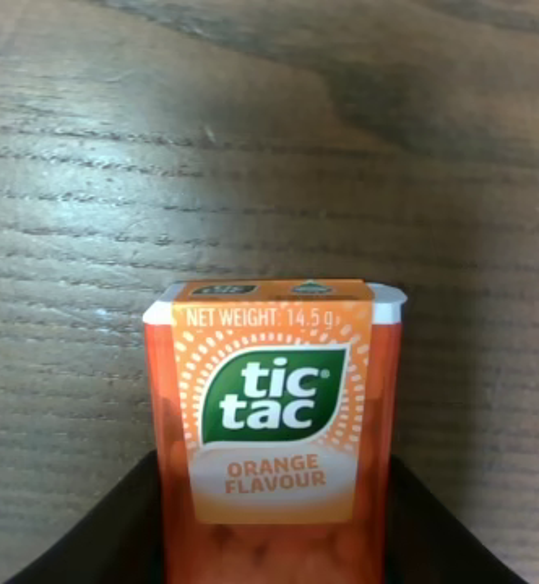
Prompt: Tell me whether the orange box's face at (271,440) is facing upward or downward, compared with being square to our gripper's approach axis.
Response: up

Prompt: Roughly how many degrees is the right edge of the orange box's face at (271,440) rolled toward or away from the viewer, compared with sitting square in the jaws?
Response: away by 3°

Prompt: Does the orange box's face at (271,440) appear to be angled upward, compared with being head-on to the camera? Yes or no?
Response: no

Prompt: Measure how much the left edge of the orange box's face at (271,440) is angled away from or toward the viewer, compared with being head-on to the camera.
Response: 0°

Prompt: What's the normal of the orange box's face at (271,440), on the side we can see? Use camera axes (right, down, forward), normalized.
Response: [-0.01, 0.17, -0.98]

